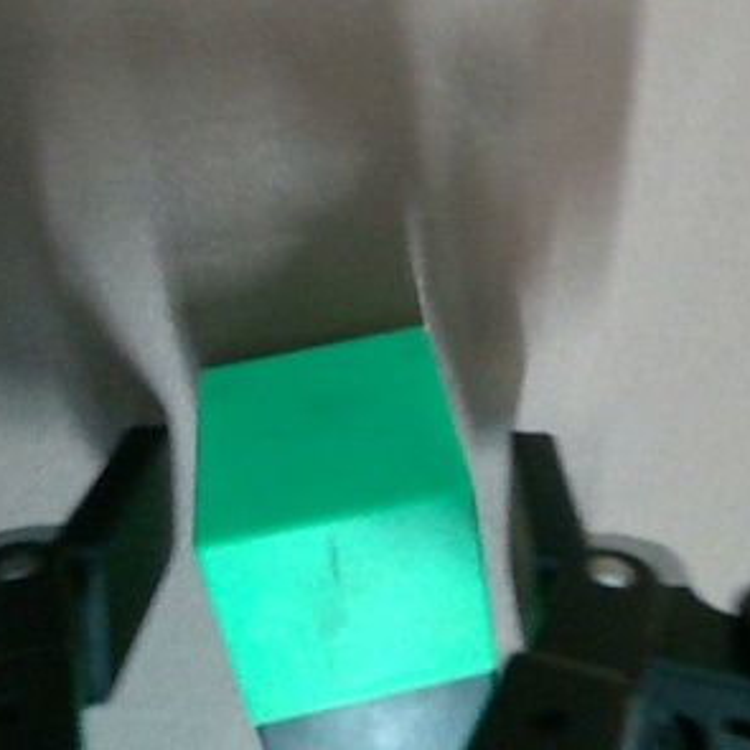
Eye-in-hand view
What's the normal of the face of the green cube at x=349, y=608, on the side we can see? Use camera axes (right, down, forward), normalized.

x=0.11, y=0.55, z=-0.83

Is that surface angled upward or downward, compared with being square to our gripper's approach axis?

down

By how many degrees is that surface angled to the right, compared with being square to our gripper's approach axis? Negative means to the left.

8

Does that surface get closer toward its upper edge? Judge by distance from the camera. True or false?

true

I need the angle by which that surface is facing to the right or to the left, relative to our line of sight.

8° right

